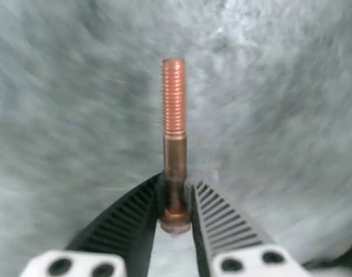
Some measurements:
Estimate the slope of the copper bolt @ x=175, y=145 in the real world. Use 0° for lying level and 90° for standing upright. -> 10 degrees
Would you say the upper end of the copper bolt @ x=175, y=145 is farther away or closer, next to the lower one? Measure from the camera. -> closer
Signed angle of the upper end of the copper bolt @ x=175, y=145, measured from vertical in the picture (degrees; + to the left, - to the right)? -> 0
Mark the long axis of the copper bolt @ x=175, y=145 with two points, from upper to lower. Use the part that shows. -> x=174, y=59 and x=175, y=232
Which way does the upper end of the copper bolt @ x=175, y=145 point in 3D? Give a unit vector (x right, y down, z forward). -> [0.00, -0.96, -0.29]
